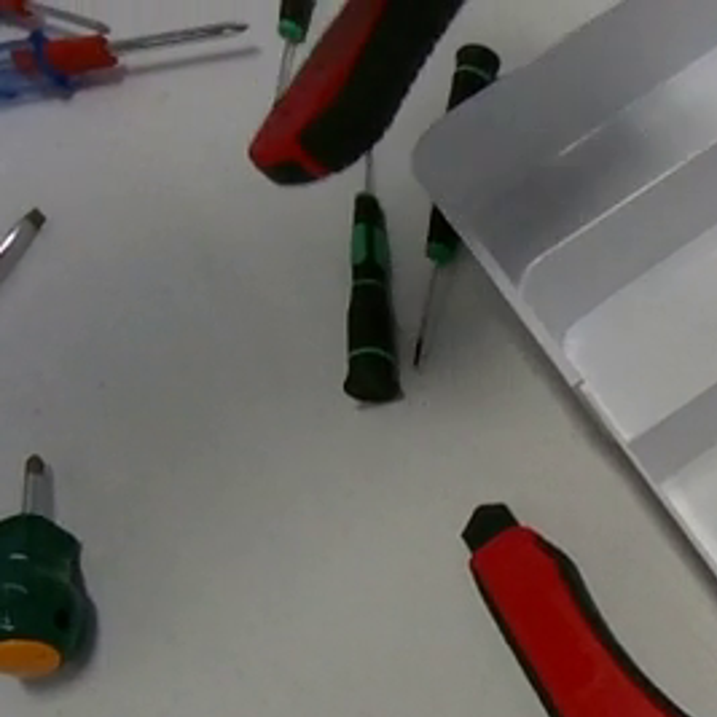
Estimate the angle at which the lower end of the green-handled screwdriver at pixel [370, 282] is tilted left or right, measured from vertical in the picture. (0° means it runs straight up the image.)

Right by 2°

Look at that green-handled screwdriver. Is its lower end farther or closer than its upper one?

Closer

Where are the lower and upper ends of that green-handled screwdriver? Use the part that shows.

[374, 404] and [367, 153]

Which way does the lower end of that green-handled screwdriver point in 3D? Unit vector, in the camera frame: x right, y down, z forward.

x=-0.02, y=0.77, z=-0.64

